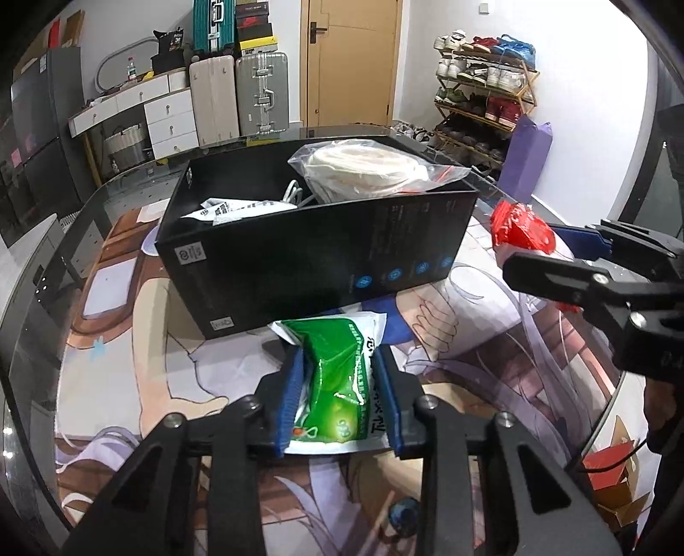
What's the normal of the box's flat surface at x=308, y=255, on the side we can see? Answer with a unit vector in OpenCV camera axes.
x=0.35, y=0.67, z=-0.65
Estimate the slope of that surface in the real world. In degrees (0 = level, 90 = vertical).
90°
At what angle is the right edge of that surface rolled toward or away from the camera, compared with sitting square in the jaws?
Away from the camera by 20°
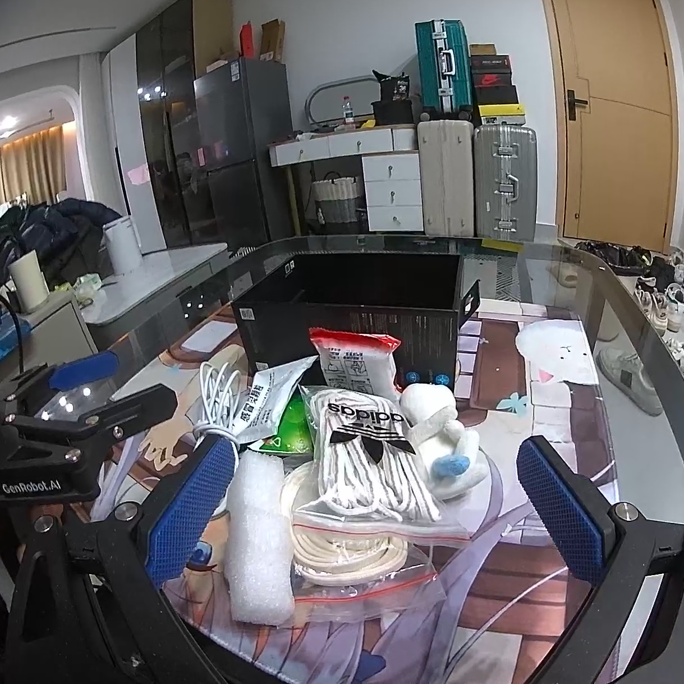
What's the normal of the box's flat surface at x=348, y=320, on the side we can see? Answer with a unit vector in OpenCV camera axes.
x=-0.34, y=0.51, z=-0.79
